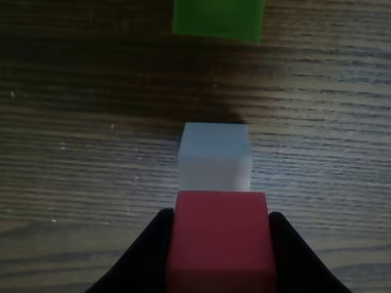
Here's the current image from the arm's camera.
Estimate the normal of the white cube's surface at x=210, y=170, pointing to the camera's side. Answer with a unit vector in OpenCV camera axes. [-0.09, 0.31, -0.95]
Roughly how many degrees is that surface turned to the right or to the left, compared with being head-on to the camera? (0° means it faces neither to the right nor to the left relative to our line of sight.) 3° left
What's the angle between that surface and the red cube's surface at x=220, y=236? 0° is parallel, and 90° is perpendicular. 73°
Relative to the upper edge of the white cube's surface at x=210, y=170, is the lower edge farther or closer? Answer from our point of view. Farther
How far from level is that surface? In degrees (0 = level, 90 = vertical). 10°
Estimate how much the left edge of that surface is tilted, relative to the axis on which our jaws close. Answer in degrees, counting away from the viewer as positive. -2
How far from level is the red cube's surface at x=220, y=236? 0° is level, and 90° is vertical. 83°
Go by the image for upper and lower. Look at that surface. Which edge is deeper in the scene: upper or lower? Upper
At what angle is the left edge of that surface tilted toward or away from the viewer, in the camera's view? 3° toward
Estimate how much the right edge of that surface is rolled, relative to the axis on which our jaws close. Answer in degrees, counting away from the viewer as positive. 3
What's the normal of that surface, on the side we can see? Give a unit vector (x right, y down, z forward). [-0.01, -0.81, -0.58]
